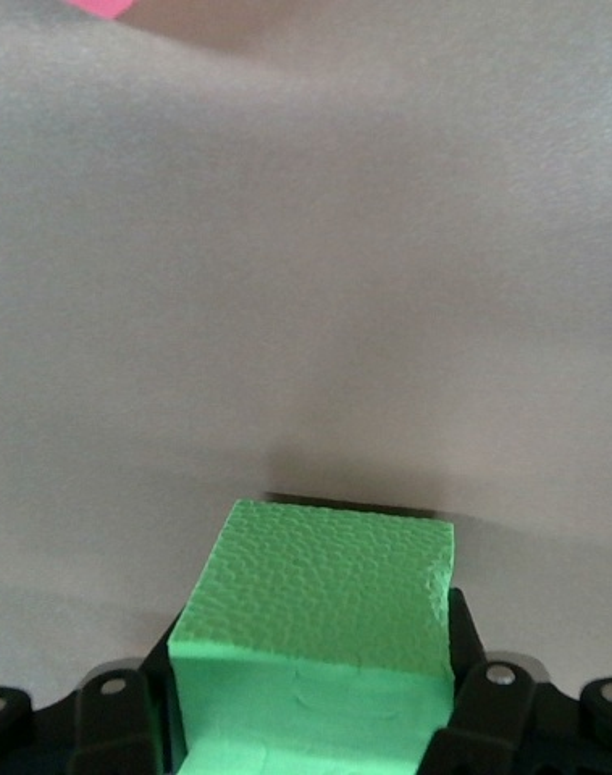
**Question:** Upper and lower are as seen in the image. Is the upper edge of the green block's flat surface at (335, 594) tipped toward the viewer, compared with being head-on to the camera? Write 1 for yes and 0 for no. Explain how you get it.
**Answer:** Normal (right, down, forward): x=0.06, y=-0.93, z=-0.36
Result: 0

